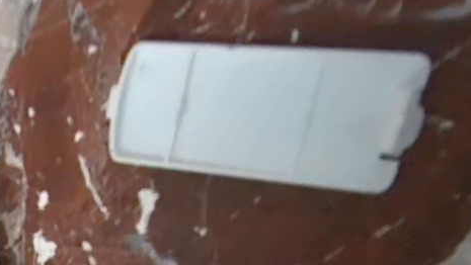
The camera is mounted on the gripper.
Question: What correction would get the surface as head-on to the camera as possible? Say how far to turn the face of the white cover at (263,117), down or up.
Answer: turn it 5° down

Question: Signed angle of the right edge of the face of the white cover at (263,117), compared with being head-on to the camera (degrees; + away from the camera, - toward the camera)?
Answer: -7

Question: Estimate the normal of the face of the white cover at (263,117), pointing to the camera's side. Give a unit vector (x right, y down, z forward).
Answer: [-0.14, -0.07, -0.99]

